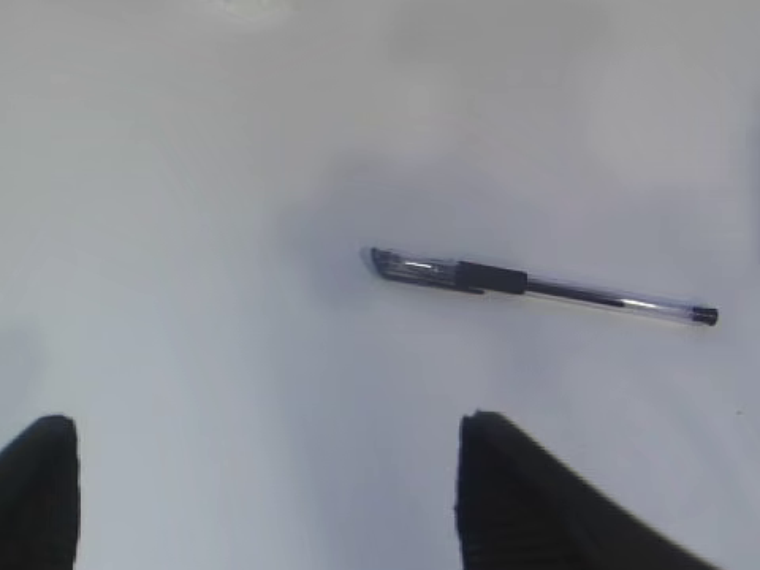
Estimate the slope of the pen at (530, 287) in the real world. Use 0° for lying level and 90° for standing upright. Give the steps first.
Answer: Ends: left (369, 262); right (718, 316)
Axis, right to left (right, down, forward): (-0.97, -0.15, -0.20)
Up: (0.17, -0.23, -0.96)
Result: 3 degrees.
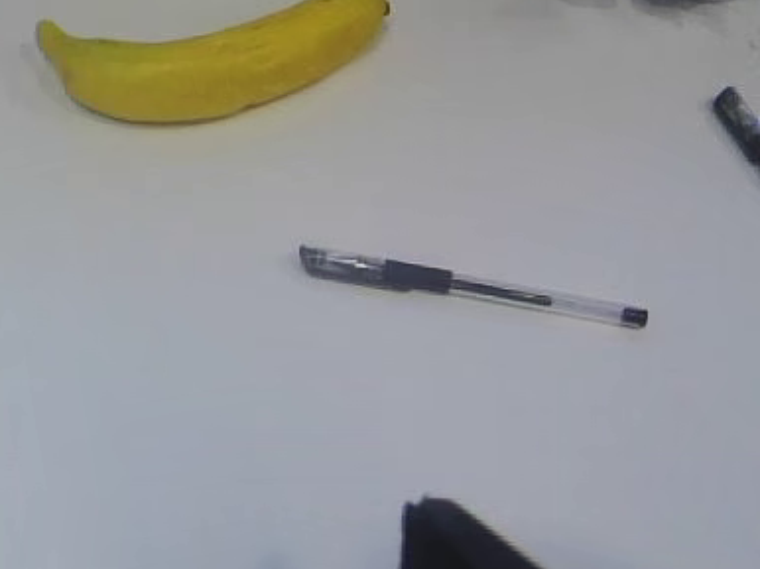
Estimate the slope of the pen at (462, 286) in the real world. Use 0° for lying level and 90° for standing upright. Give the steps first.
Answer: Ends: left (297, 259); right (648, 317)
Axis, right to left (right, down, forward): (-0.97, -0.18, -0.15)
Up: (0.19, -0.64, -0.75)
Result: 2 degrees.
